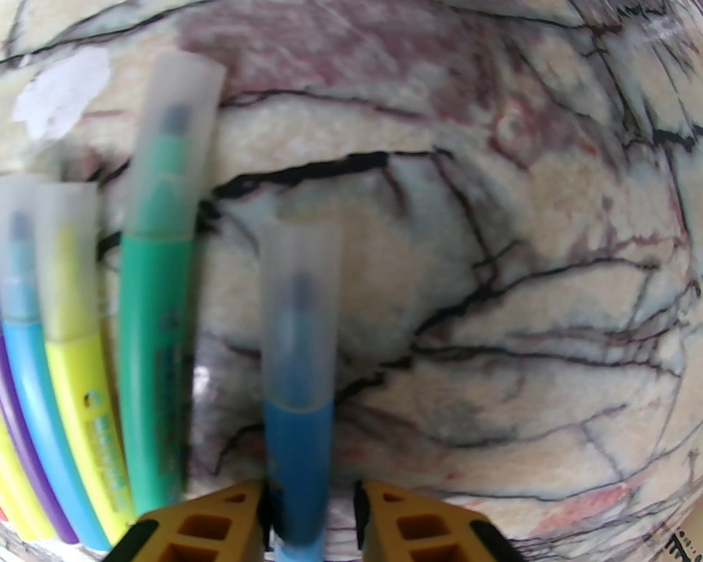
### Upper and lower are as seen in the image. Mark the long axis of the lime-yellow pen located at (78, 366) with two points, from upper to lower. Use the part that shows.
(70, 183) and (129, 541)

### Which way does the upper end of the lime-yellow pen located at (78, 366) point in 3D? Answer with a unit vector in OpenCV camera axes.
[0.09, -0.98, -0.17]

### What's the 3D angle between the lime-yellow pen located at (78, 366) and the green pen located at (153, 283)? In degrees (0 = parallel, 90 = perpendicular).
5 deg

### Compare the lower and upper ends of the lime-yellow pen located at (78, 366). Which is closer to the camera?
the upper end

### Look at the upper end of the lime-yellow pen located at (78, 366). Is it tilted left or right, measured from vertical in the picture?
left

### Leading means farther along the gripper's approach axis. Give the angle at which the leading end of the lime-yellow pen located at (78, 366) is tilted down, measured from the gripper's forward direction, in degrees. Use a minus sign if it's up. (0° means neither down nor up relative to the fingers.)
-73

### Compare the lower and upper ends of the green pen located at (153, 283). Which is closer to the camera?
the upper end

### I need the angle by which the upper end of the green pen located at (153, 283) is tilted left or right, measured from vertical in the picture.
right by 3 deg

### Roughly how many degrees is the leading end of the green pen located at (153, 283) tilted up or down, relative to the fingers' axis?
up by 74 deg

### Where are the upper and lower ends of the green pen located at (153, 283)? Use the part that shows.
(191, 52) and (164, 515)

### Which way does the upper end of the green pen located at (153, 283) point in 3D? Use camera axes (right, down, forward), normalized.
[0.17, -0.97, -0.16]

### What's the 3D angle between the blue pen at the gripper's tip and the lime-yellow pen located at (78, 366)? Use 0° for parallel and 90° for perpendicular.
2 deg

